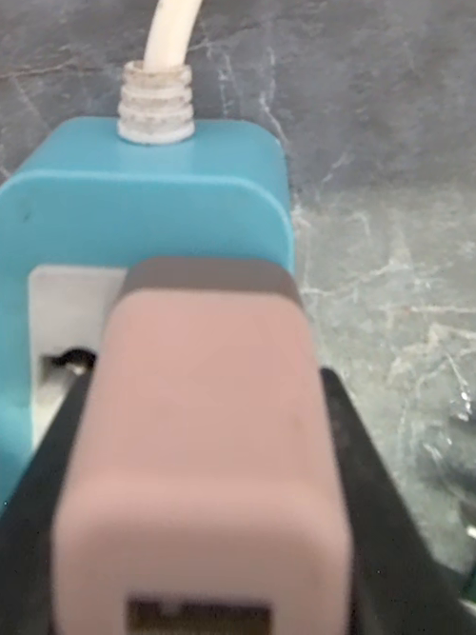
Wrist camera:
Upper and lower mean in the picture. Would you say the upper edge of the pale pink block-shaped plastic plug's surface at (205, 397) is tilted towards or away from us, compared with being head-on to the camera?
away from us
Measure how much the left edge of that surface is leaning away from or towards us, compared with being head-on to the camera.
towards us by 3 deg
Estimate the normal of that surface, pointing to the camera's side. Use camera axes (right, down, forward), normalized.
[0.04, -0.87, -0.49]
